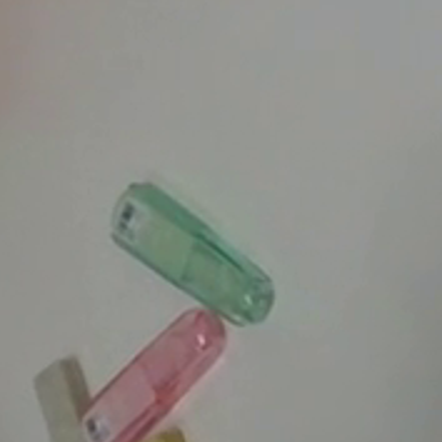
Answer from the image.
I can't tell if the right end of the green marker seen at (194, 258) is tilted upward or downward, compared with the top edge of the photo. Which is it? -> down
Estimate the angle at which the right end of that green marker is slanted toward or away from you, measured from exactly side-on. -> toward by 37°
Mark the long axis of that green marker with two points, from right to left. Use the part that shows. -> (269, 314) and (117, 200)
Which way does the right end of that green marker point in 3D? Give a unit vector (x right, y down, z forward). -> x=0.66, y=0.46, z=-0.59
